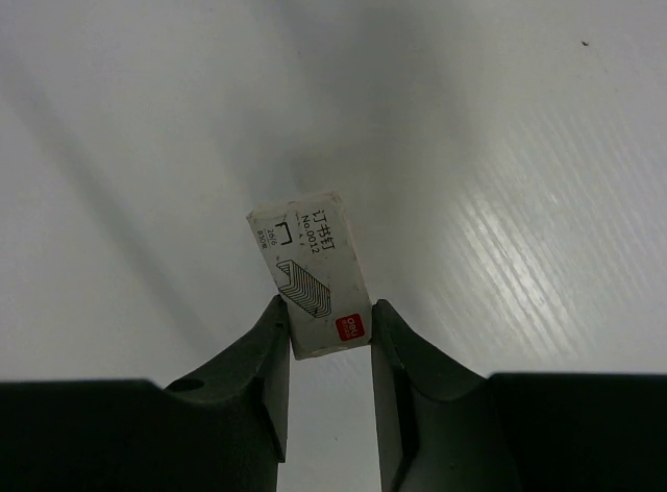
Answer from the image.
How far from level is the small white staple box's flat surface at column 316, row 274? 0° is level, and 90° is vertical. 12 degrees
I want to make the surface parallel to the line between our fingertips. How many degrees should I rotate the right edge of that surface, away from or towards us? Turn it towards us by 1 degree
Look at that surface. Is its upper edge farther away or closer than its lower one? Closer
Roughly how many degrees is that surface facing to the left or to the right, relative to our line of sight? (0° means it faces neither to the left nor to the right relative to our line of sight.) Left by 2 degrees
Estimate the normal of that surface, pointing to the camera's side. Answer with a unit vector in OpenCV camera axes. (0.00, 0.21, -0.98)
